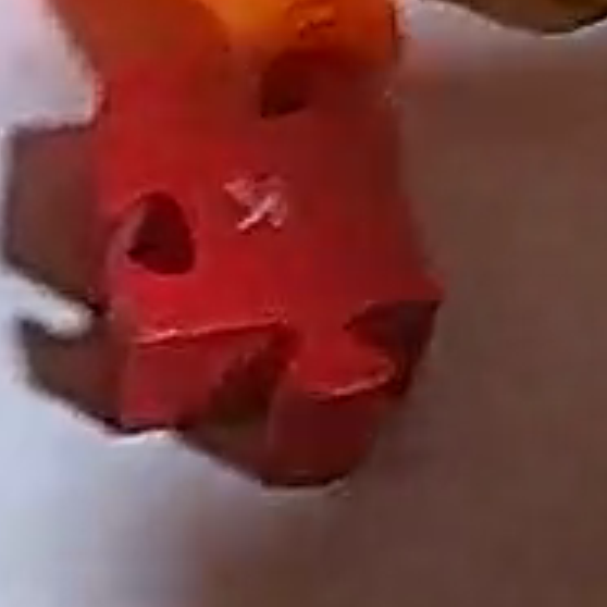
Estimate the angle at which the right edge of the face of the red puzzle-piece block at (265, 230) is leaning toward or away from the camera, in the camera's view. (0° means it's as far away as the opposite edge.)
12 degrees away from the camera

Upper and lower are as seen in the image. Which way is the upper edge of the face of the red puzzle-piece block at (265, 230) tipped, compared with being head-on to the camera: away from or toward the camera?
away from the camera

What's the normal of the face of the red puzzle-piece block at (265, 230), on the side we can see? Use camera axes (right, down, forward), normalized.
(0.18, -0.60, -0.78)

